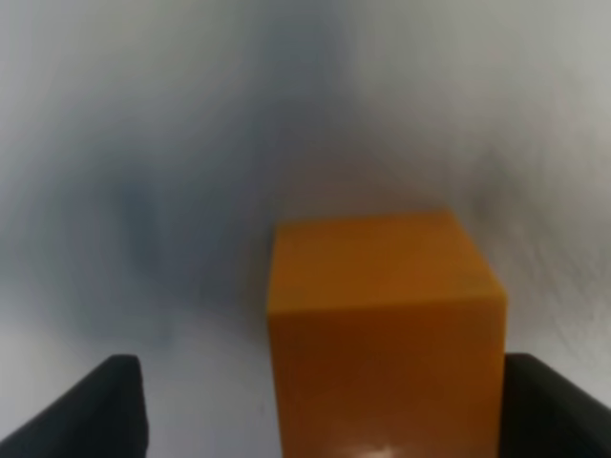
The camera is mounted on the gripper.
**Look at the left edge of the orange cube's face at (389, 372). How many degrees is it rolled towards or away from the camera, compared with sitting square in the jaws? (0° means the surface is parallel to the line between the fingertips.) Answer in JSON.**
{"direction": "none", "degrees": 0}

